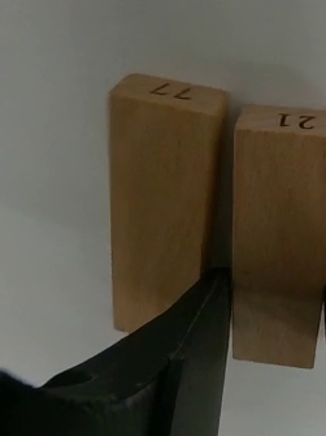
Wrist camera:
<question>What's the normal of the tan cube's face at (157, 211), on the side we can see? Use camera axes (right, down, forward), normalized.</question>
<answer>[-0.26, 0.55, -0.79]</answer>
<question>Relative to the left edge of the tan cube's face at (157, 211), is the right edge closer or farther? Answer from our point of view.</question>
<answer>closer</answer>
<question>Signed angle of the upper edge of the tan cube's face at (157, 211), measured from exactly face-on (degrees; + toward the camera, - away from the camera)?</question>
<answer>34</answer>
